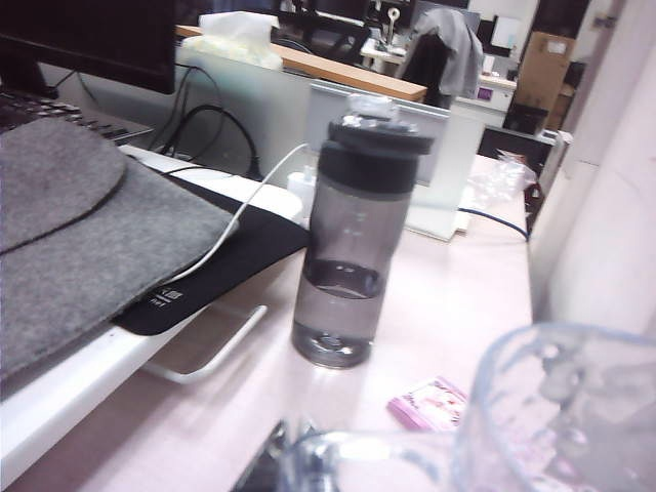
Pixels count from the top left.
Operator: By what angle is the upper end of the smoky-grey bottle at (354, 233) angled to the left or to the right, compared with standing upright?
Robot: 0°.
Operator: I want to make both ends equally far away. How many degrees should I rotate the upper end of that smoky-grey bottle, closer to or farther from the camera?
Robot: Turn it 27° farther from the camera.
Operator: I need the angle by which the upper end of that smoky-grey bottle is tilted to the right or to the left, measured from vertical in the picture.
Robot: 13° right.
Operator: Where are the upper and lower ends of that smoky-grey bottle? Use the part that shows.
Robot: (385, 97) and (324, 365)
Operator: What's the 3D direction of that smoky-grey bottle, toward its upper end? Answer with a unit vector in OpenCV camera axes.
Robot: [0.17, -0.88, -0.45]
